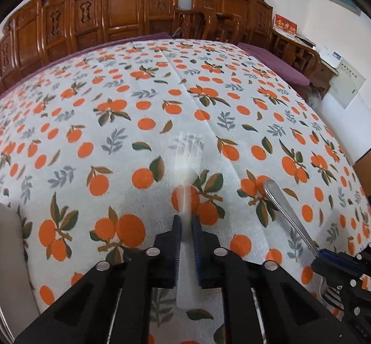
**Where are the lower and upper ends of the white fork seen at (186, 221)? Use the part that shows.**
(187, 308) and (186, 132)

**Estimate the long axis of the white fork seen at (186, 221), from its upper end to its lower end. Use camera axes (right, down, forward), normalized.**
(0.00, 0.86, -0.50)

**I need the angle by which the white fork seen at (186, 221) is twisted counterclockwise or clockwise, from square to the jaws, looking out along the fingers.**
0°

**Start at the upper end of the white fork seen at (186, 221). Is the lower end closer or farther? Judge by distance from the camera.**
Closer

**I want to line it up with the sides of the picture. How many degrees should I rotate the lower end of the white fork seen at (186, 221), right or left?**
0°

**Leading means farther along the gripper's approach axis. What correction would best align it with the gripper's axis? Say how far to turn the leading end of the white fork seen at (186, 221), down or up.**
Turn it down by 47°

